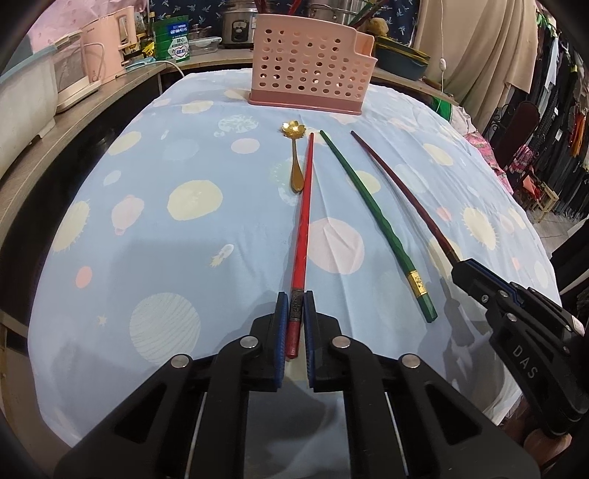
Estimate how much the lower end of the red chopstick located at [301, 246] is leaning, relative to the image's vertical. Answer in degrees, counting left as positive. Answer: 5
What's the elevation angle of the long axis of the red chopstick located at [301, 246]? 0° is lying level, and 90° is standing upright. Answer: 3°
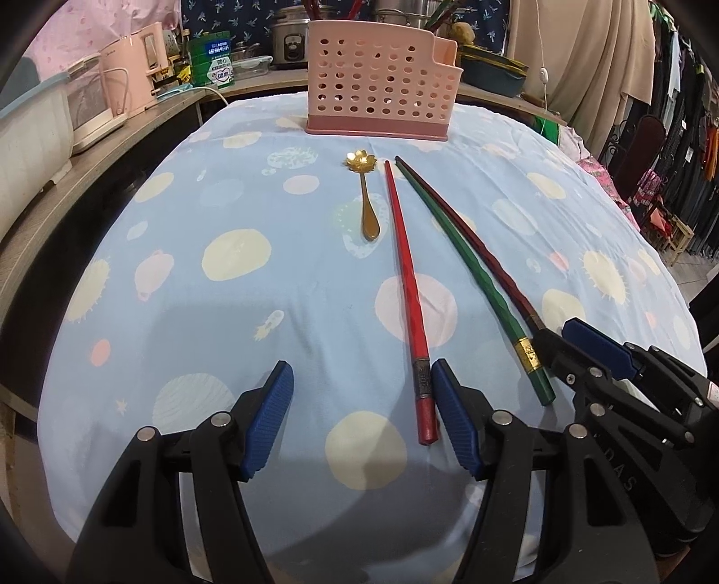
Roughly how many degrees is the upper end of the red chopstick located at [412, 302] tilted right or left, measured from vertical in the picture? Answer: 8° left
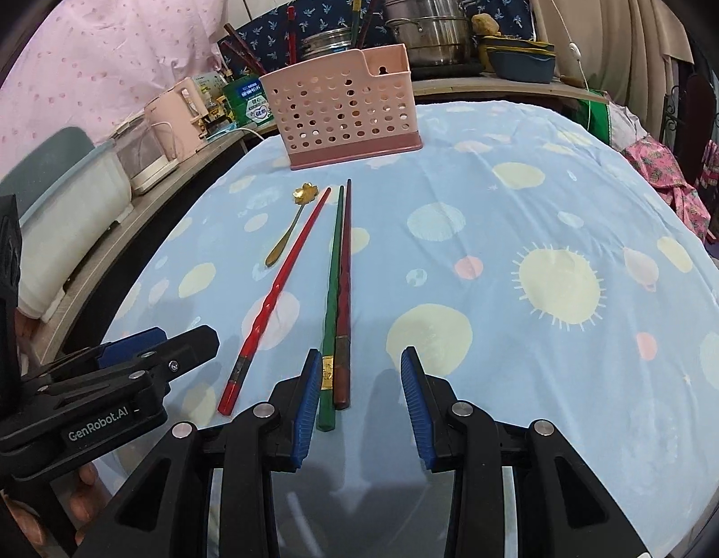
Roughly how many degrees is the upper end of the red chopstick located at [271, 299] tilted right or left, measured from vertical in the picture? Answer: 25° right
